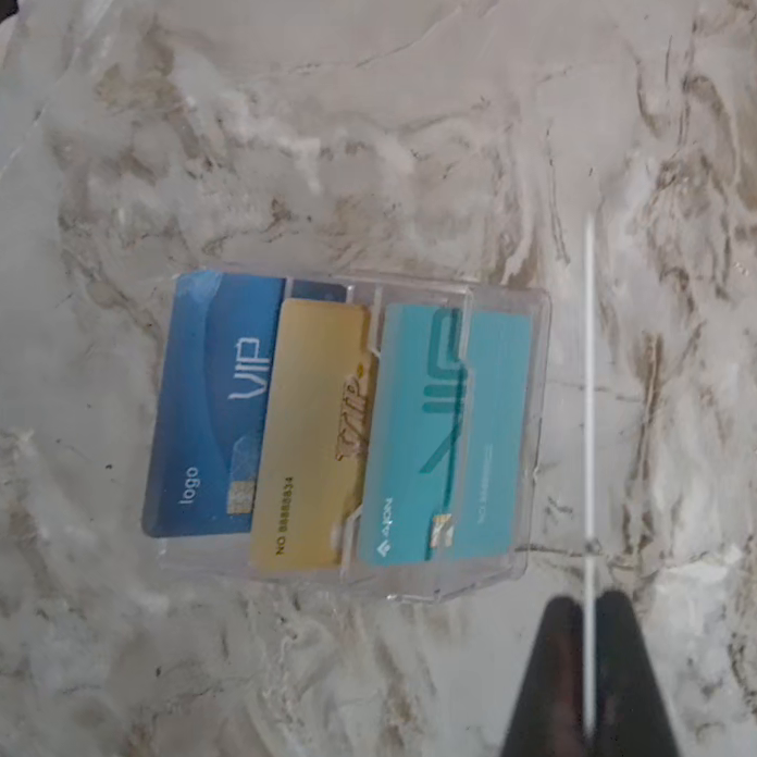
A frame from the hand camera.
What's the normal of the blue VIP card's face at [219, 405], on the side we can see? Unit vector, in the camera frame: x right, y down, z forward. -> x=0.26, y=0.15, z=-0.95
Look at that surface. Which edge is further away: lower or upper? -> The lower edge
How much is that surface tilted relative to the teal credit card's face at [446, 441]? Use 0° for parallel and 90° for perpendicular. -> 3 deg
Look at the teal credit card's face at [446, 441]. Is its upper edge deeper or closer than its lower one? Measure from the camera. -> Closer
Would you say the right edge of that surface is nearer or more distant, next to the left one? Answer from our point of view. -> More distant
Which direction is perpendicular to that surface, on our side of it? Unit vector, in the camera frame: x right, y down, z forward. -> x=0.32, y=0.14, z=-0.94
